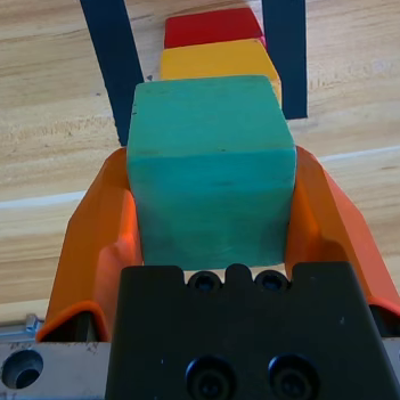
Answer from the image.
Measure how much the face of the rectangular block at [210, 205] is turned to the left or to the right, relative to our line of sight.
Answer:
To the right by 4 degrees.
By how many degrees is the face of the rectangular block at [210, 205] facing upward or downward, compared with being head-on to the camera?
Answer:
Downward by 41 degrees.
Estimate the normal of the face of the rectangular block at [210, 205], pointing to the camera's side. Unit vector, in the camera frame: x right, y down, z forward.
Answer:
[0.04, 0.65, -0.76]
